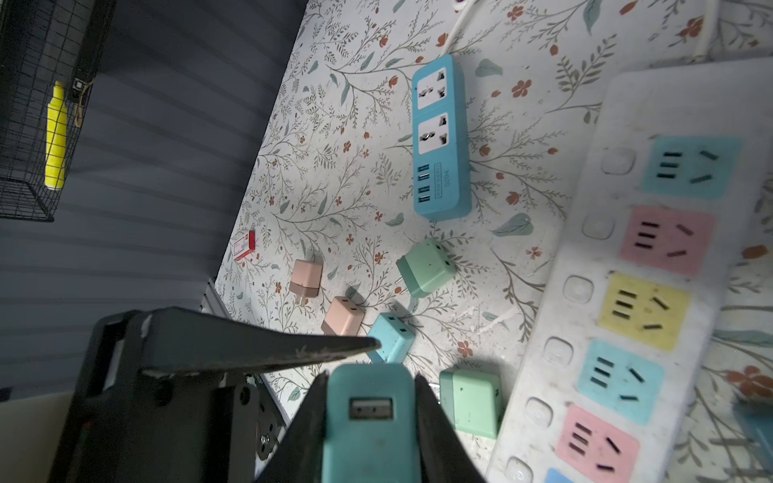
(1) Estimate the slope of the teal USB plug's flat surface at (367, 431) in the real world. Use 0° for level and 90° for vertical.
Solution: 41°
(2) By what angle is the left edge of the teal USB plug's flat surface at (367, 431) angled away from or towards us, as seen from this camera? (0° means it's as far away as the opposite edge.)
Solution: 0°
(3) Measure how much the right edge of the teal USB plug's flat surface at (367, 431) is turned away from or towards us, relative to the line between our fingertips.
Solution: 0°
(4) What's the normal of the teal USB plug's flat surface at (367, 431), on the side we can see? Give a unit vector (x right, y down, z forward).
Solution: (0.06, -0.37, -0.93)
